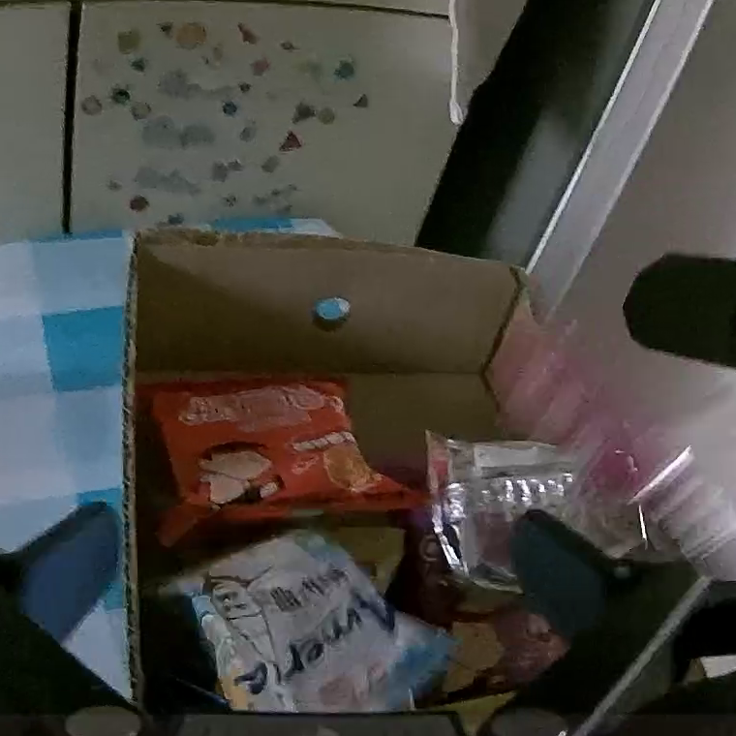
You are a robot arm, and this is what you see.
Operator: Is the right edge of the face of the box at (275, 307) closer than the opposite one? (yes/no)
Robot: No.
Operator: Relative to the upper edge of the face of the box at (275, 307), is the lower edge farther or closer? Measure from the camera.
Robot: Farther.
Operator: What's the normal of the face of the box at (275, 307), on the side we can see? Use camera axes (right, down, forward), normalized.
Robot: (0.31, 0.62, -0.72)
